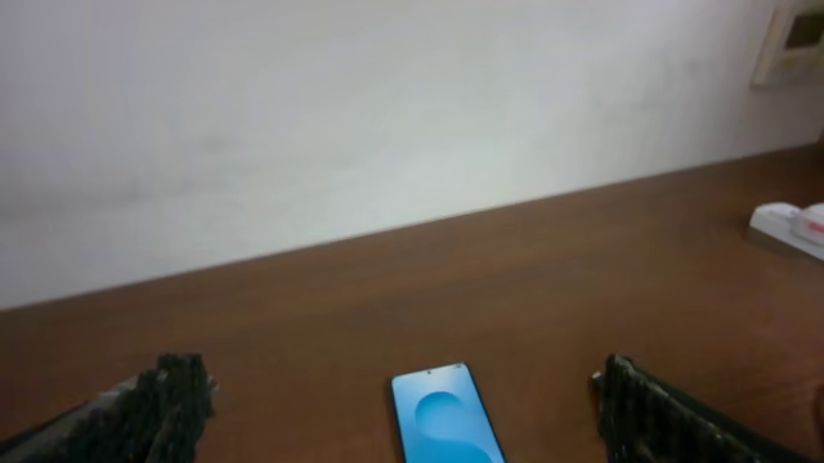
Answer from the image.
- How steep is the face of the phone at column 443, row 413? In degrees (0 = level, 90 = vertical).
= 2 deg.
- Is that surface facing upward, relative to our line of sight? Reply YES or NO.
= YES
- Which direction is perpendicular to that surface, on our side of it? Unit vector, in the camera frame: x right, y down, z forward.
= x=-0.09, y=-0.84, z=-0.53
